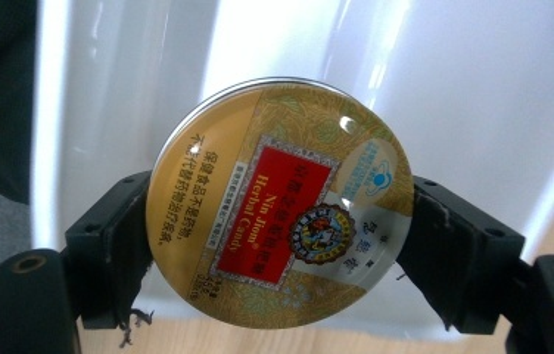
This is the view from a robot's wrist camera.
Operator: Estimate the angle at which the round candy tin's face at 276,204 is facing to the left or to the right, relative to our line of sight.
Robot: 9° to the right
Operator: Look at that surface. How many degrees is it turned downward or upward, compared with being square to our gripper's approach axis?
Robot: 1° downward
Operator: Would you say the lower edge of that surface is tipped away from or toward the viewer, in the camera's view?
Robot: away from the viewer
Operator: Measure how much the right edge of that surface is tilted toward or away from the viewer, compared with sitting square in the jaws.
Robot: 2° away from the viewer
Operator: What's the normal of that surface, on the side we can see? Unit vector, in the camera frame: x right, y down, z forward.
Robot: x=0.15, y=0.33, z=-0.93
